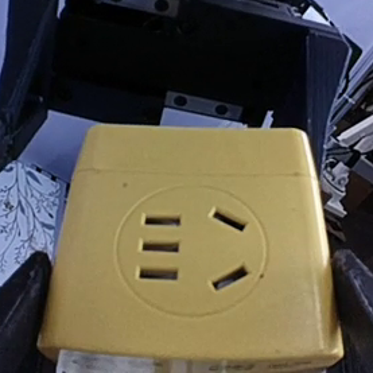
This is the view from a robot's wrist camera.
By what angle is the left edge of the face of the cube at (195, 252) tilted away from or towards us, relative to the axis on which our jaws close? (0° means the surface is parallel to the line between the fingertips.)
1 degree towards

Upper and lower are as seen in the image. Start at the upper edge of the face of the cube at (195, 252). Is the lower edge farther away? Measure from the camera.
nope

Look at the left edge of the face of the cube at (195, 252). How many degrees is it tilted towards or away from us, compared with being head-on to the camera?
2 degrees towards

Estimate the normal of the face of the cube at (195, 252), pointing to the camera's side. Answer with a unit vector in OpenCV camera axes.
[0.01, -0.57, -0.82]

